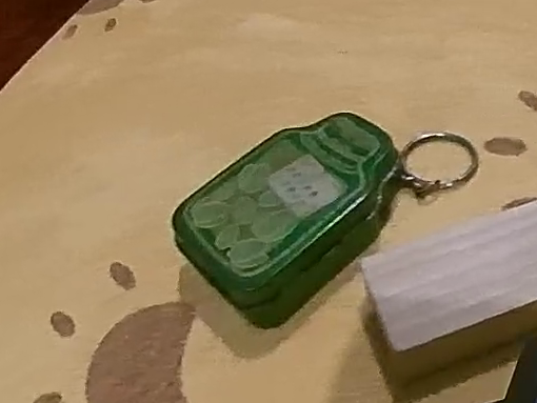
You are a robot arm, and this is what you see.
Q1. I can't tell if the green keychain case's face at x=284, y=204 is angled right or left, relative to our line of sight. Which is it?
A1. Left

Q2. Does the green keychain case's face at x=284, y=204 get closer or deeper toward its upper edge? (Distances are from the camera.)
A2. Deeper

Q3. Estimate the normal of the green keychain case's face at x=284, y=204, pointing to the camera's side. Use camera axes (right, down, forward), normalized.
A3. [-0.23, -0.67, -0.71]

